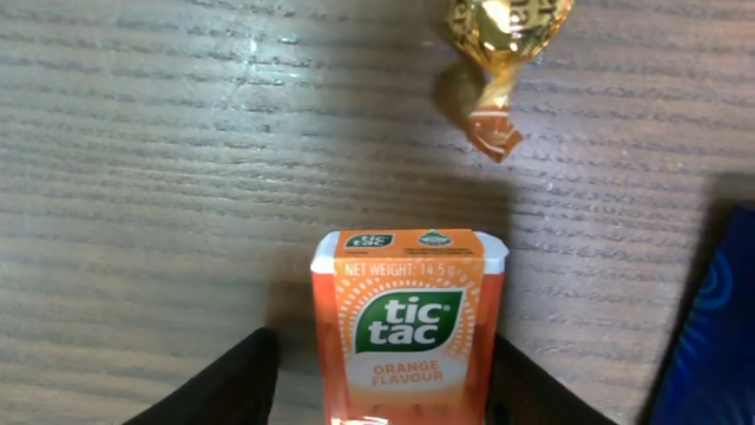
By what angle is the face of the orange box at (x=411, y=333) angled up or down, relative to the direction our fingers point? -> up by 9°
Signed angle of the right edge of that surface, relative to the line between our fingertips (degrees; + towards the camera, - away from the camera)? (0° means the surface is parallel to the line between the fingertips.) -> -4
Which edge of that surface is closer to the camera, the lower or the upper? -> upper
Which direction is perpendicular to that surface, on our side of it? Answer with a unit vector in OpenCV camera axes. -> x=0.03, y=0.29, z=-0.96
